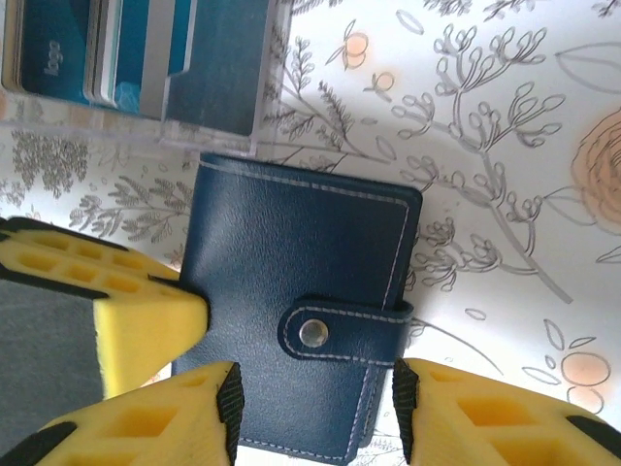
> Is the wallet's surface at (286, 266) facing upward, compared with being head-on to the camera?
no
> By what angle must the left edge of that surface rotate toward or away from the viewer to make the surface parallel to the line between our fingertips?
turn it 4 degrees toward the viewer
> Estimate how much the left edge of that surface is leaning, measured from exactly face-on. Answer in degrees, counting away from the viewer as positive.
8
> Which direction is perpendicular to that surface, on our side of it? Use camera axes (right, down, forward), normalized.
x=-0.07, y=0.20, z=-0.98
